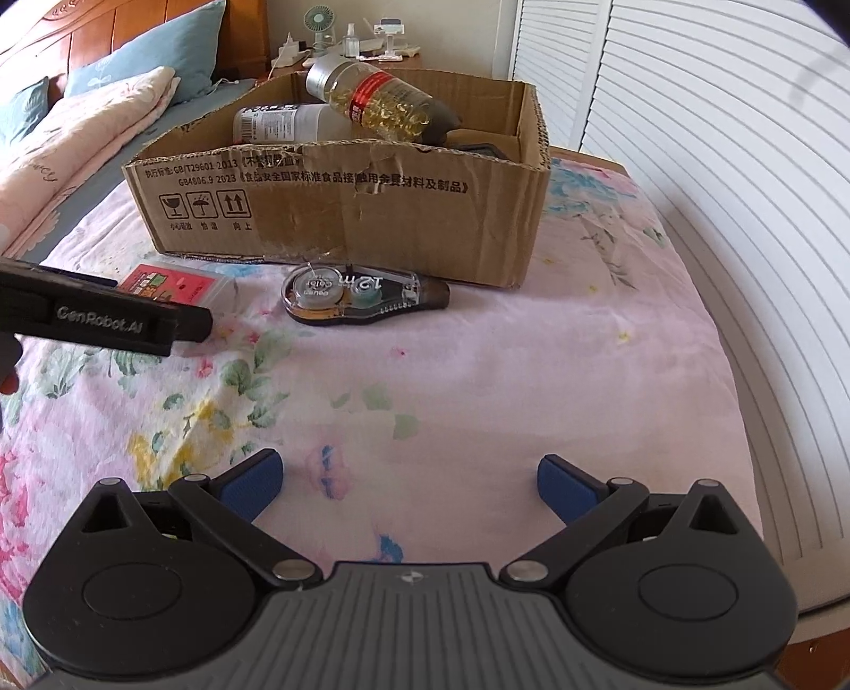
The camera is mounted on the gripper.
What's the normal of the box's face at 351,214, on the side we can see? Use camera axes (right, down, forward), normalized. [-0.18, 0.74, -0.65]
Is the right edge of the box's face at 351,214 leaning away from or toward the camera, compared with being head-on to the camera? Toward.
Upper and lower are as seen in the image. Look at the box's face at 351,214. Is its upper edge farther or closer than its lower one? Closer.
